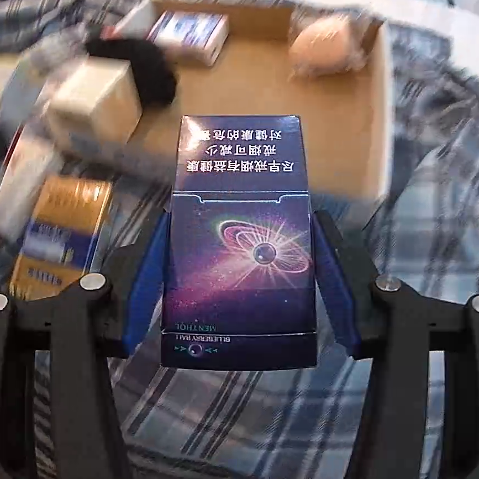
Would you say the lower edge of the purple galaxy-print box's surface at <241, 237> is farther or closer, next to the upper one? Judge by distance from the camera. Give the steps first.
Normal (right, down, forward): (-0.02, -0.27, -0.96)
Result: Closer.
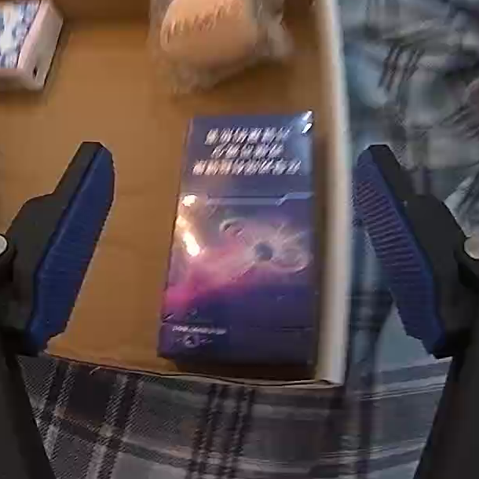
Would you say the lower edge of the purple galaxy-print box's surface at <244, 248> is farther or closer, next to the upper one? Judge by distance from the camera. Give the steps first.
Normal (right, down, forward): (-0.12, -0.32, -0.94)
Result: Closer.
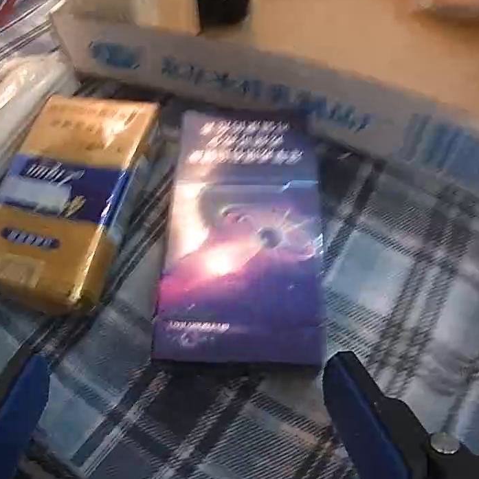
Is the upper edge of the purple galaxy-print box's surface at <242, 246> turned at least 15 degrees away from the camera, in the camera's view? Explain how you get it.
Normal (right, down, forward): (-0.03, -0.46, -0.89)
Result: Yes.
